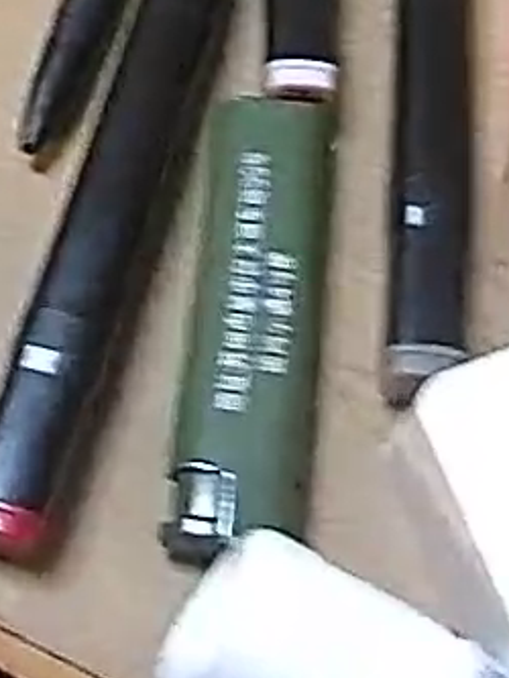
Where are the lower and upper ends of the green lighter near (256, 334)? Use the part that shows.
(222, 567) and (284, 98)
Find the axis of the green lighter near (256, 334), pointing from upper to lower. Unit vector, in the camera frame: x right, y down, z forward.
(-0.11, 0.91, -0.41)
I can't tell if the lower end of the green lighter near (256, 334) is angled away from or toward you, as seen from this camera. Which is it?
Toward.
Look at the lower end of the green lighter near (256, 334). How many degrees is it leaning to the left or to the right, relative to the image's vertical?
8° left.
